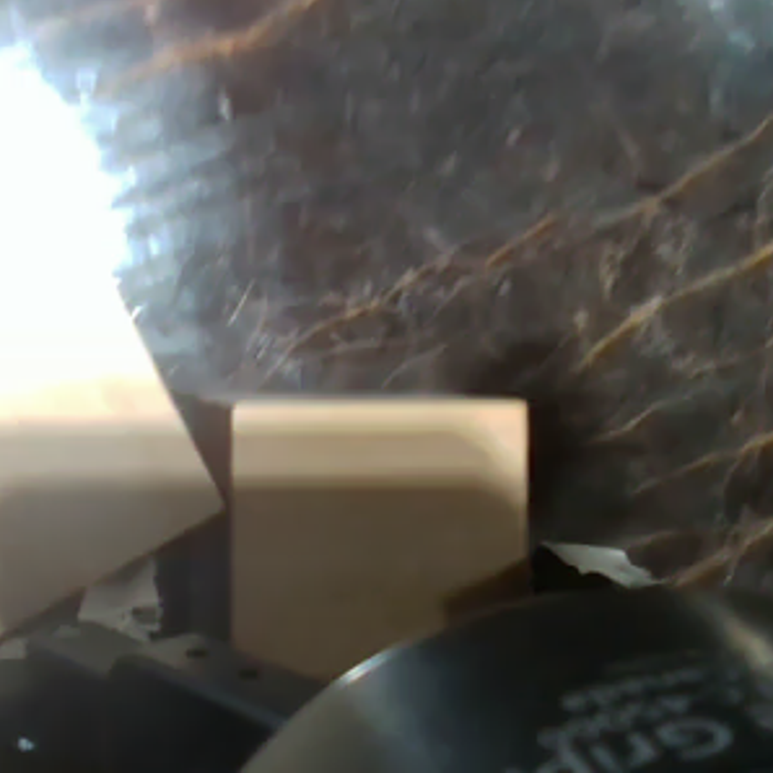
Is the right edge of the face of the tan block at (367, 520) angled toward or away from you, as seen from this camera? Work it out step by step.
Normal (right, down, forward): (0.30, 0.04, -0.95)
Result: away from me
